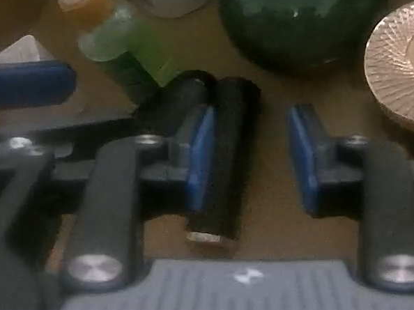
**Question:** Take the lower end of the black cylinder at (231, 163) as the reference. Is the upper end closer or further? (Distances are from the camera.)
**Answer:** further

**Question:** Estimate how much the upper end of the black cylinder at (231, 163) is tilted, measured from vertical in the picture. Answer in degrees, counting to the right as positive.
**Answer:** 7

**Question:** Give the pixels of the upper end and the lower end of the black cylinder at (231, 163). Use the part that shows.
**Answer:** (242, 77) and (220, 248)

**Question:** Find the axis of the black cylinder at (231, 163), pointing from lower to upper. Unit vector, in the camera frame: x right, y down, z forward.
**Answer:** [0.14, -0.91, 0.38]

